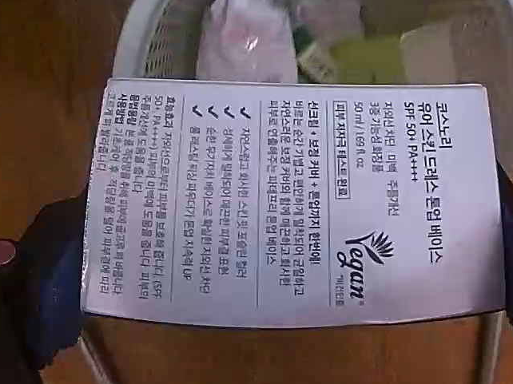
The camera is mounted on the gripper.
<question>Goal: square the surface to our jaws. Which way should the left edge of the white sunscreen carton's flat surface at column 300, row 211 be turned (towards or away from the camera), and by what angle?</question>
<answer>turn it away from the camera by 3 degrees</answer>
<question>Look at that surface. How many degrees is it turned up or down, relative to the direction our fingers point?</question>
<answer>up by 44 degrees</answer>
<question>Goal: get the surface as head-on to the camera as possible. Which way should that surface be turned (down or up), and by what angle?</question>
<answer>turn it down by 7 degrees</answer>
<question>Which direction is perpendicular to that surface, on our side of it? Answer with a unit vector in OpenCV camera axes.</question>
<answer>[-0.01, -0.17, -0.99]</answer>
